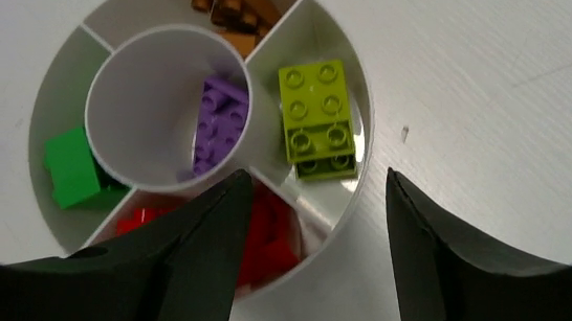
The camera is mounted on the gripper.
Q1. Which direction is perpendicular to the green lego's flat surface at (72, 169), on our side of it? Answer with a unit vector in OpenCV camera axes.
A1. x=-0.23, y=-0.13, z=-0.96

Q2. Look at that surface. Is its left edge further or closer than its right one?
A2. Further.

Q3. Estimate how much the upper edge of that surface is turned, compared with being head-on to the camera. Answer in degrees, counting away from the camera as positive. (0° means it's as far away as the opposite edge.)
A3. 9

